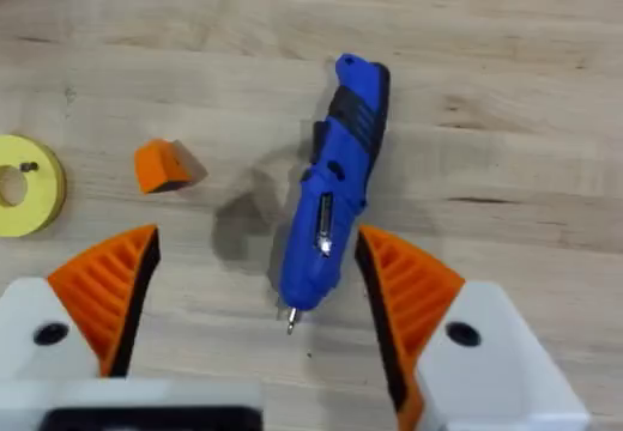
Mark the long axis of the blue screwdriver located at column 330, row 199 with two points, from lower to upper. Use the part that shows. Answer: column 289, row 333 and column 374, row 59
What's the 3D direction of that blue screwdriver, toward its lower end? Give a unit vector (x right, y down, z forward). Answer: x=-0.29, y=0.96, z=0.02
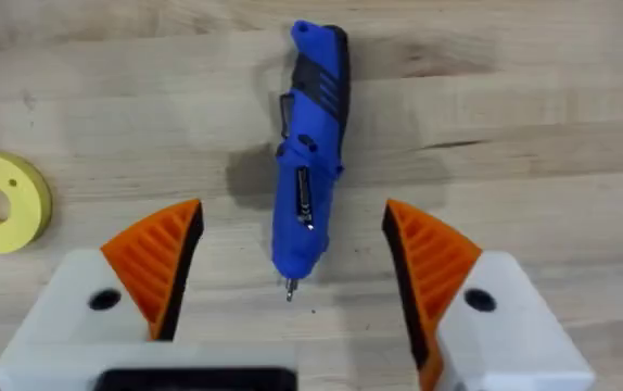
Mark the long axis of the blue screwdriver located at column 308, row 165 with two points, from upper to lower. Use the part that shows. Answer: column 326, row 23 and column 291, row 300
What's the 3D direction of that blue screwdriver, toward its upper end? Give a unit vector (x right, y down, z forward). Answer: x=0.12, y=-0.98, z=-0.16
